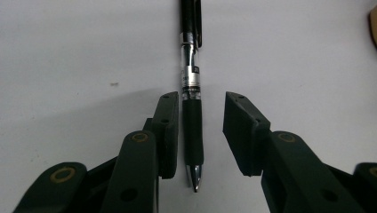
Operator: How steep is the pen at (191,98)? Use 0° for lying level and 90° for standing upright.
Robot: 0 degrees.
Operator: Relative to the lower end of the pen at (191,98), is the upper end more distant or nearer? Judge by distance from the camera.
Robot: More distant.
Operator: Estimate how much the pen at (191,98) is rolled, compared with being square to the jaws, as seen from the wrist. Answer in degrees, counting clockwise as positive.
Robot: -2
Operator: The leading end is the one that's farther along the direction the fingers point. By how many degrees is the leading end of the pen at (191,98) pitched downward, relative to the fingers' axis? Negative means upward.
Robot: -64
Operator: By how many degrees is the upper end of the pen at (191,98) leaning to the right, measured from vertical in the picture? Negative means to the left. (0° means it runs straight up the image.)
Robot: -2
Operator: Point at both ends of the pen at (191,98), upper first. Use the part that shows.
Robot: (188,0) and (194,192)
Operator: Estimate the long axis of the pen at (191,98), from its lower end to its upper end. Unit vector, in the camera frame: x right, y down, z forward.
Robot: (-0.03, -0.99, 0.14)
